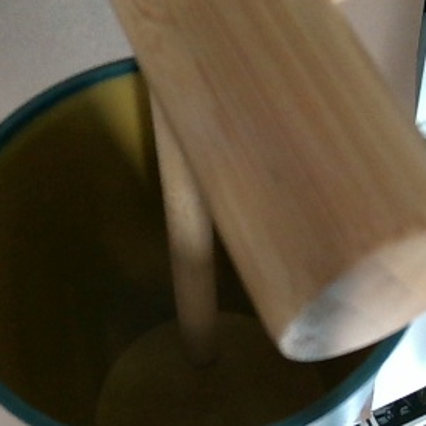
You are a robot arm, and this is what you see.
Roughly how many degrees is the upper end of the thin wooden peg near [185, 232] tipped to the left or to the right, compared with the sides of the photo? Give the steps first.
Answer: Ends: upper [162, 90]; lower [207, 362]
Result: Left by 10°
